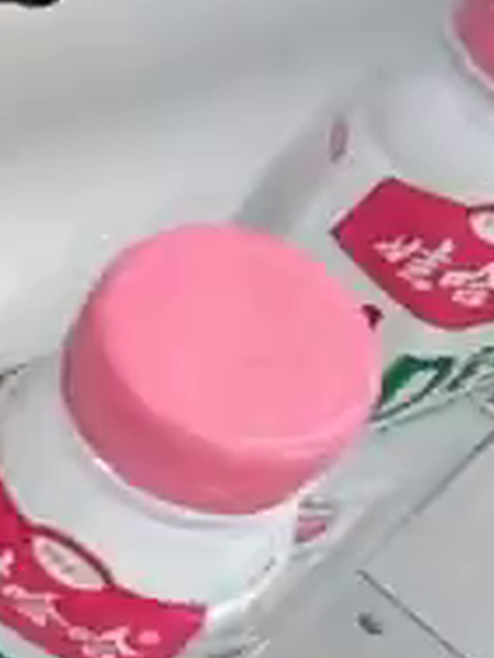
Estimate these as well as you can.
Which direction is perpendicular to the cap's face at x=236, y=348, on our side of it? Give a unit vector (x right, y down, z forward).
[0.38, -0.49, -0.79]

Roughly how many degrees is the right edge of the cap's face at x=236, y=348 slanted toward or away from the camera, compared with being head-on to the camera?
25 degrees away

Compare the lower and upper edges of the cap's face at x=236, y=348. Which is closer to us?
Lower

